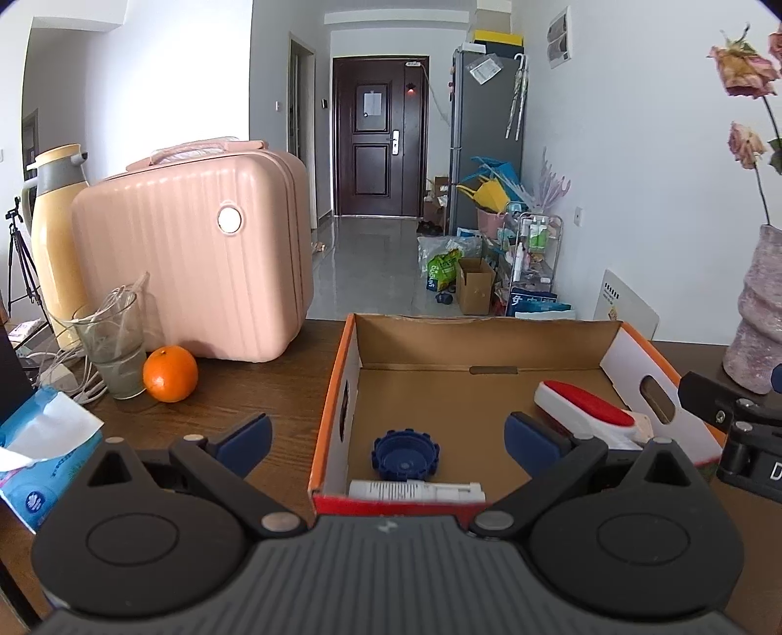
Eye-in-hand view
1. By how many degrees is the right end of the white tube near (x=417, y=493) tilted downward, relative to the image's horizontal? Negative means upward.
0
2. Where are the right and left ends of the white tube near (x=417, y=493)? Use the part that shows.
(x=485, y=492) and (x=348, y=491)
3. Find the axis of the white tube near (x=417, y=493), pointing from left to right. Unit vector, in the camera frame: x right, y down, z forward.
[1.00, 0.01, -0.04]
